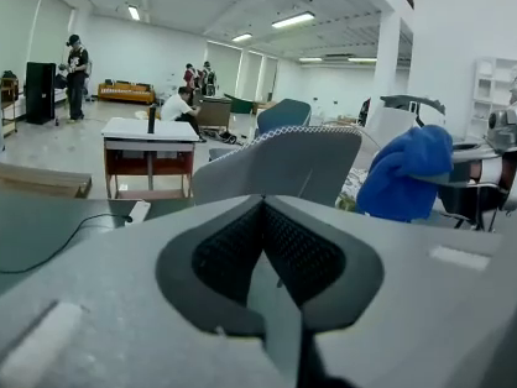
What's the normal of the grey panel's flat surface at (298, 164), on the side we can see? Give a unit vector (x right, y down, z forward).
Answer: x=0.38, y=0.68, z=-0.63
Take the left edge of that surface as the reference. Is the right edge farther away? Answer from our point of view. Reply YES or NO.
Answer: YES
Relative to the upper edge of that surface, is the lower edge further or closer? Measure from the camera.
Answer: Further.
